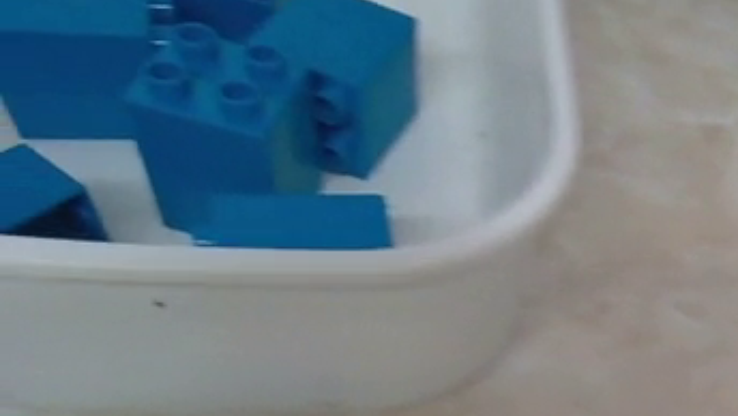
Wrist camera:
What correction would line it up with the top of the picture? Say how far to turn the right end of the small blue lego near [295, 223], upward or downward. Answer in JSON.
{"turn": "up", "degrees": 2}
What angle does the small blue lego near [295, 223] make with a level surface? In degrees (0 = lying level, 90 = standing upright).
1°.
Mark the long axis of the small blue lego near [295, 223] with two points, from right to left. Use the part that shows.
[389, 225] and [192, 220]
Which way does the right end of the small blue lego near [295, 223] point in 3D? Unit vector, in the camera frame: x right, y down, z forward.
[1.00, -0.01, 0.00]
